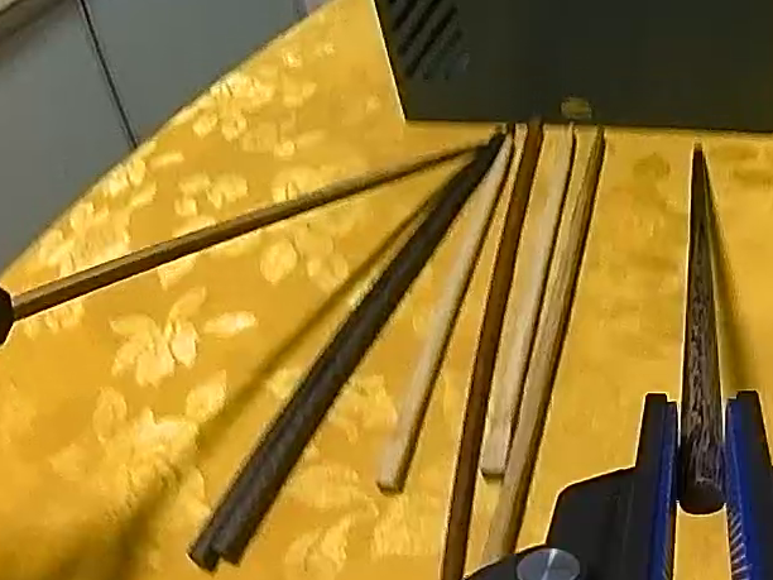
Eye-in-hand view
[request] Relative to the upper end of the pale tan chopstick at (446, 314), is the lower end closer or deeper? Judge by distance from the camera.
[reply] closer
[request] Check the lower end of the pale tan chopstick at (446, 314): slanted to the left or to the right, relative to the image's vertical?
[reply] left
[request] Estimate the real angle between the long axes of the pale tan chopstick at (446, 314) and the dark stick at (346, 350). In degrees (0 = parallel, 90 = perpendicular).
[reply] 10 degrees
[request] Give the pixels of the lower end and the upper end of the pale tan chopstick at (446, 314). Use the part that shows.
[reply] (387, 492) and (512, 137)
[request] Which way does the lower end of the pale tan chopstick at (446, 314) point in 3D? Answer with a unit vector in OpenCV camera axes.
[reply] (-0.30, 0.65, -0.70)
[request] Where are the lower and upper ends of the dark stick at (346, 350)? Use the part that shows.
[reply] (208, 570) and (500, 137)
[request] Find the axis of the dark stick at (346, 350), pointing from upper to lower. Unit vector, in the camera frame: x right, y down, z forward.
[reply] (-0.46, 0.64, -0.62)
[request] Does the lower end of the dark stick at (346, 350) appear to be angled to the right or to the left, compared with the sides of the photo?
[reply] left
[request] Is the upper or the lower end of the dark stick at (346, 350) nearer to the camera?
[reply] lower
